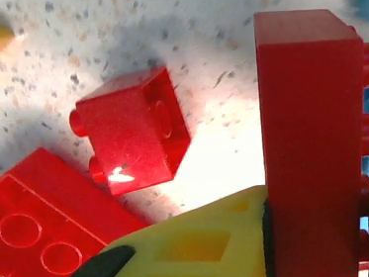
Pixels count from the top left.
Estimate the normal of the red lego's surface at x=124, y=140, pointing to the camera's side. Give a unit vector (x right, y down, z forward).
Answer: x=-0.15, y=0.37, z=-0.92
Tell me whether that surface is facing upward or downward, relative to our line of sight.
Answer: Downward
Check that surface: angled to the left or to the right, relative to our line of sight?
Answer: To the left
